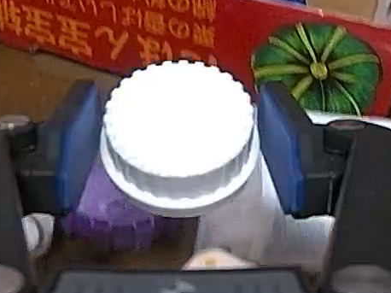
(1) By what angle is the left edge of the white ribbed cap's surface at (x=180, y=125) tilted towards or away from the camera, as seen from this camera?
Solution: 1° away from the camera
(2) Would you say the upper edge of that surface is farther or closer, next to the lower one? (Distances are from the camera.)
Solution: farther
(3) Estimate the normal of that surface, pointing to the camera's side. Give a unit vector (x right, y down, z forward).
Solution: x=0.00, y=-0.56, z=-0.83
